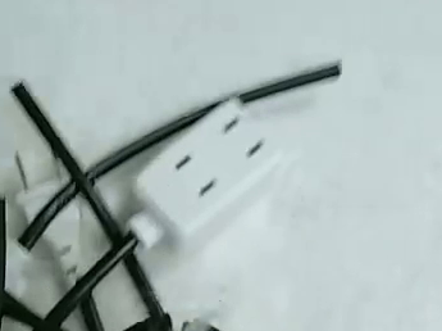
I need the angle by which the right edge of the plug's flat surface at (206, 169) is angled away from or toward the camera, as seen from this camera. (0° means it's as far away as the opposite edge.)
Away from the camera by 3°.
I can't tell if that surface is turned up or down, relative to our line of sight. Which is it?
Up.
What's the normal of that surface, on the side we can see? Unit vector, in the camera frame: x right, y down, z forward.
(0.07, -0.43, -0.90)
